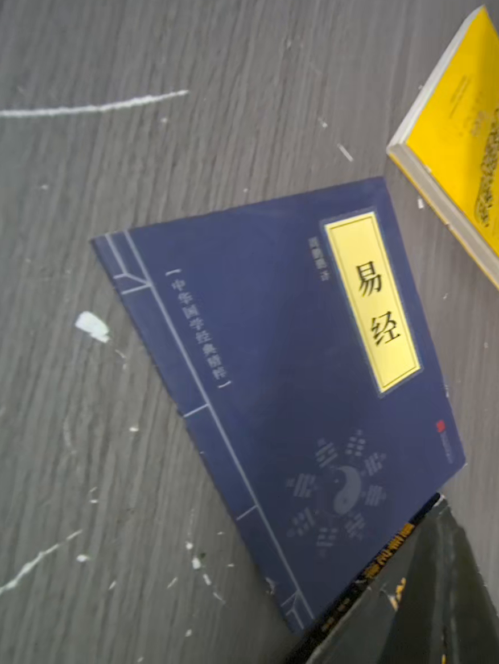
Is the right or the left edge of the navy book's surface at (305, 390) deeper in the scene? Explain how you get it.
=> Normal (right, down, forward): [0.31, 0.02, -0.95]
Result: Right.
